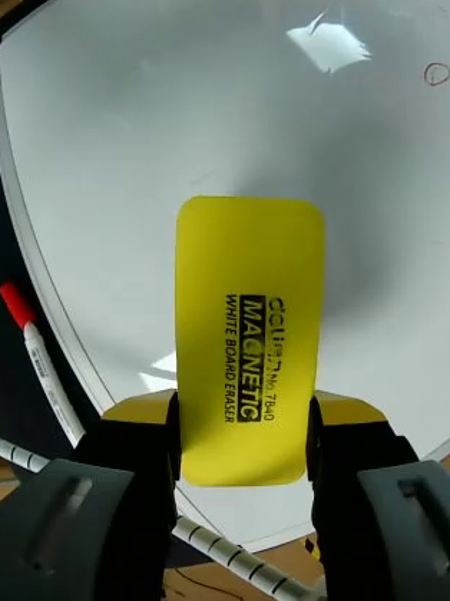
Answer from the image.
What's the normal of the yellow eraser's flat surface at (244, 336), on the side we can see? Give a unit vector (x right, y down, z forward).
x=0.02, y=0.07, z=-1.00

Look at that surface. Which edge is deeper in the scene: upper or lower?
The lower edge

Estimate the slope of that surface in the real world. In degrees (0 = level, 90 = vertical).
6°

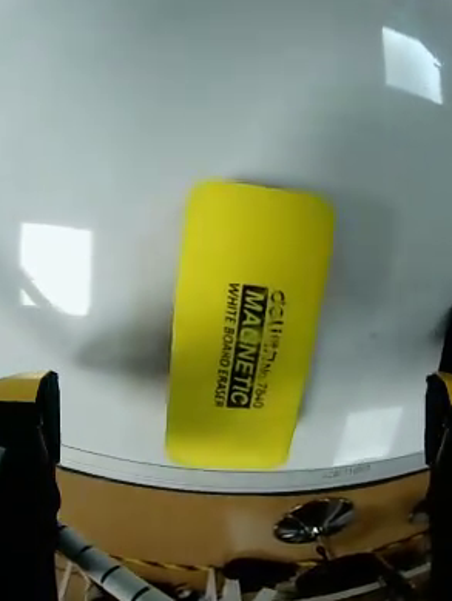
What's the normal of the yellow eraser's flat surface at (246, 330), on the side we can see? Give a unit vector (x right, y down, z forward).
x=0.04, y=0.24, z=-0.97

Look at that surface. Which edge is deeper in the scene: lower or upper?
The lower edge

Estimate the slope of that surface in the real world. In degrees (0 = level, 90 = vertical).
1°

